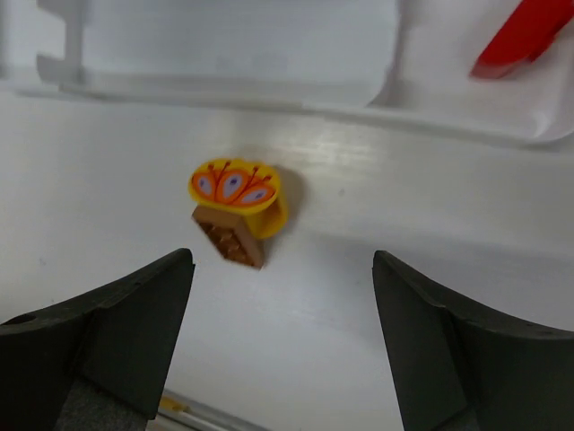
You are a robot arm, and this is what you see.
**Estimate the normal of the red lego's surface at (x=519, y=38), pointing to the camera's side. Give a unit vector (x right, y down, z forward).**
[-0.36, 0.15, -0.92]

